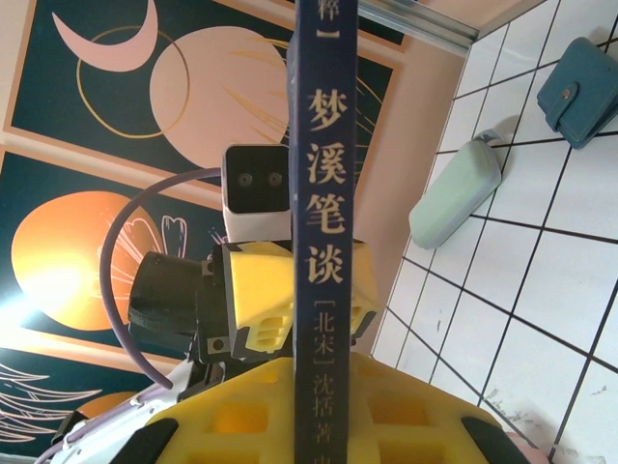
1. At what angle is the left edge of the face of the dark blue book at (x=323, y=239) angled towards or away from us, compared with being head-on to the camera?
4 degrees towards
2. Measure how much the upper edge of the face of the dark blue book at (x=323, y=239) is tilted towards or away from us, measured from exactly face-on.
7 degrees towards
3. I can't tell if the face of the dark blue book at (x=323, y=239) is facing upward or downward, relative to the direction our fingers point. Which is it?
Up
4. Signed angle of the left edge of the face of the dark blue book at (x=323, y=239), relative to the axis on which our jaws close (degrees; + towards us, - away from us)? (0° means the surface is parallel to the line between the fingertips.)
3
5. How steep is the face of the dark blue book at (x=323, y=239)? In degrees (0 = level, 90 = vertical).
83 degrees
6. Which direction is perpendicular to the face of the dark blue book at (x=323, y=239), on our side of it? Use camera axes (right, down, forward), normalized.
x=0.04, y=0.11, z=-0.99
